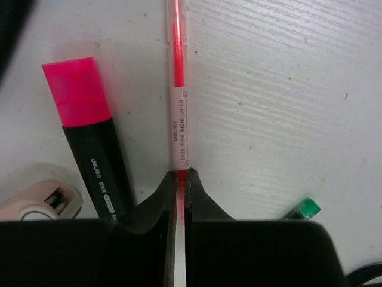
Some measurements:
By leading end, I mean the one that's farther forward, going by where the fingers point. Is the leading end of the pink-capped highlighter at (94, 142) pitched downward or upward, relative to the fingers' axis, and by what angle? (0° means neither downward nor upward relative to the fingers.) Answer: Upward by 64 degrees
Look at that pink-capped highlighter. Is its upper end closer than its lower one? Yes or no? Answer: Yes
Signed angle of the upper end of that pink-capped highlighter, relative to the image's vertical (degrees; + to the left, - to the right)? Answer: 18
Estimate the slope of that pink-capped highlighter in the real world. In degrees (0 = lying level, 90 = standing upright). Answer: 3 degrees
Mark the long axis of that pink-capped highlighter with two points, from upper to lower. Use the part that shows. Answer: (67, 60) and (119, 218)
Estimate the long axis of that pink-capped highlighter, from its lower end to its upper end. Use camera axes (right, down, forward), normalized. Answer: x=-0.14, y=-0.91, z=-0.40
